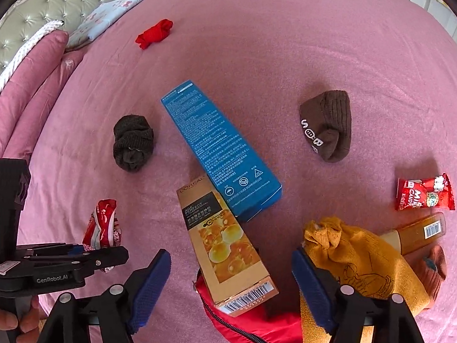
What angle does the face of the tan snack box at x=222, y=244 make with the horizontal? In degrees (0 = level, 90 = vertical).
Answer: 33 degrees
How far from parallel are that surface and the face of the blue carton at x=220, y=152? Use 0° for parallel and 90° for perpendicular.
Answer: 32 degrees
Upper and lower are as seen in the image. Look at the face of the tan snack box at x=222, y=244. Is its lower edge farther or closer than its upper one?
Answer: closer
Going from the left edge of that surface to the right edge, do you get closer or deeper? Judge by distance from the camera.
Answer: closer
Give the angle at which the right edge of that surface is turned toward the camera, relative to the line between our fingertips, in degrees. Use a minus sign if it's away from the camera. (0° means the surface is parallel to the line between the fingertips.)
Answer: 22
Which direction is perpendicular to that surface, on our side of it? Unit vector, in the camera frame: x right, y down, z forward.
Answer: x=-0.38, y=-0.75, z=-0.55
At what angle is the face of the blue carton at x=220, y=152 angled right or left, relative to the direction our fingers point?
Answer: 15 degrees left
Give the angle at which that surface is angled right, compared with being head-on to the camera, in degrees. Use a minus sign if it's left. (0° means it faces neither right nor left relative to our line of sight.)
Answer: -17
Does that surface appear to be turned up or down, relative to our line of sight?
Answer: up
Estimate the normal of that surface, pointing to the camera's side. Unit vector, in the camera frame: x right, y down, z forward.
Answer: x=-0.23, y=-0.35, z=-0.91
